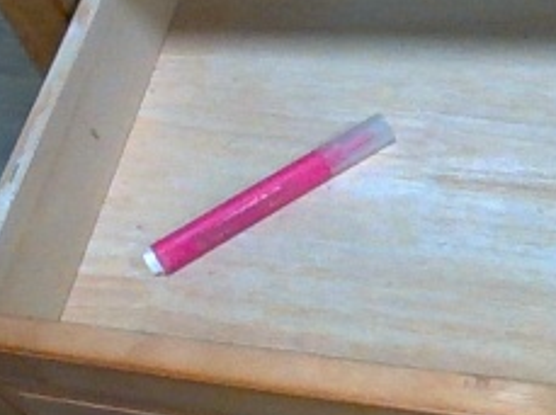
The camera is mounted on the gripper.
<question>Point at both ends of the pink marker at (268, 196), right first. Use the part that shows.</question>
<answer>(388, 125) and (147, 266)</answer>
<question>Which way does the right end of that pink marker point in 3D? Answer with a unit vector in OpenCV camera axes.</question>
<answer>x=0.86, y=-0.50, z=0.10</answer>
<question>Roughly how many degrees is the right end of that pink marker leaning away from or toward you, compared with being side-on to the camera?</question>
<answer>6° away from me</answer>
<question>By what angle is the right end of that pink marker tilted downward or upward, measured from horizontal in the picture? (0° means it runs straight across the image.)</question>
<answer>30° upward</answer>
